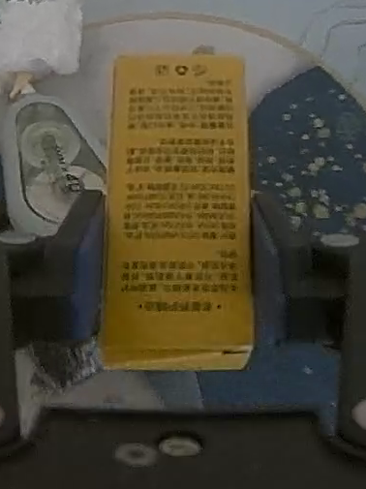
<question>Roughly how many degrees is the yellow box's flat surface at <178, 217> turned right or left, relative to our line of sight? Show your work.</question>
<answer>Normal (right, down, forward): (-0.03, -0.27, -0.96)
Result: 2° left.</answer>
